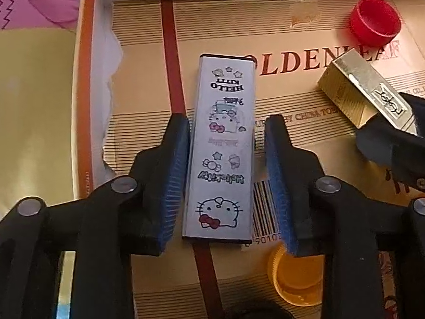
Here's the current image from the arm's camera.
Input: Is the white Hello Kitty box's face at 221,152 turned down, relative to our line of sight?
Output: No
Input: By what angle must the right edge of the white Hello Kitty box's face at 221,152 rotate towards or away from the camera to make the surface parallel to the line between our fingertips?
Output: Turn it 7 deg towards the camera
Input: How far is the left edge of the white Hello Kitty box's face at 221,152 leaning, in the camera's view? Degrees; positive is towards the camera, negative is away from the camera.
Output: 7
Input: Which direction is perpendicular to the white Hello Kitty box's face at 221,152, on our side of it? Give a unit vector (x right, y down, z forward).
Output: (0.10, -0.27, -0.96)
